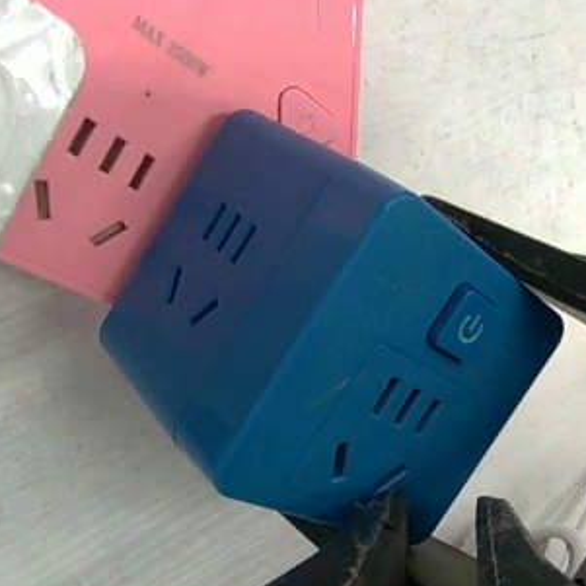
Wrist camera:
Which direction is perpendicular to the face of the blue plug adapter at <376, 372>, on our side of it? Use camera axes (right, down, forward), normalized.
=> (0.43, 0.27, -0.86)
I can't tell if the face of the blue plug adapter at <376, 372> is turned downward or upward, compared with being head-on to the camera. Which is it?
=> Down.
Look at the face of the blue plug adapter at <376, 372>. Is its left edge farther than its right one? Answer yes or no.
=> No.
